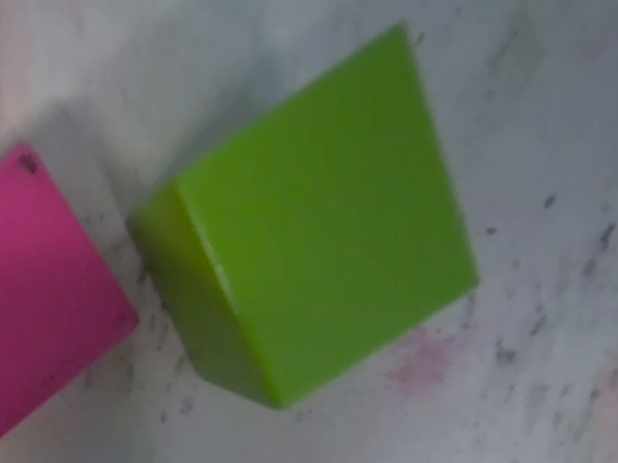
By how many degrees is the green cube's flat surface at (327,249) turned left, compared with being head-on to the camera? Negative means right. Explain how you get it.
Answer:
Normal (right, down, forward): (0.48, -0.09, -0.87)
Result: -31
